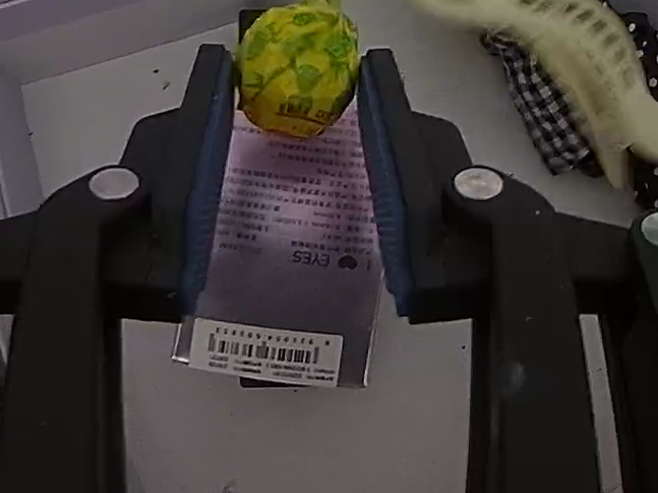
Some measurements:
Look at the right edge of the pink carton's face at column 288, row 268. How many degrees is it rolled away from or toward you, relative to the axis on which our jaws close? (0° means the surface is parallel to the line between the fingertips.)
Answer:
0°
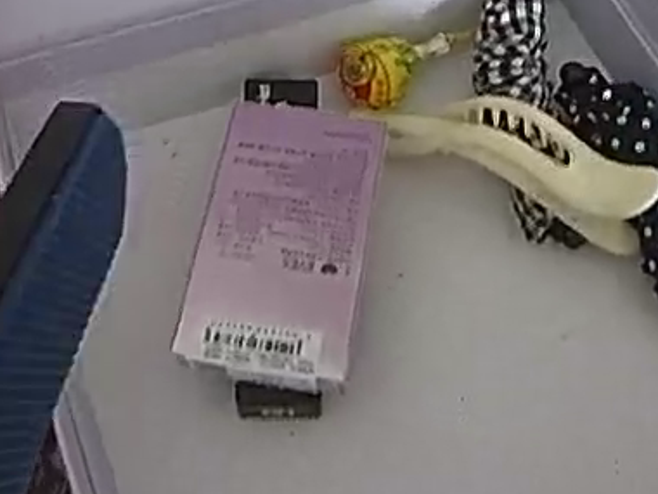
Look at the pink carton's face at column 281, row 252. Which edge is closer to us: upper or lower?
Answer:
the lower edge
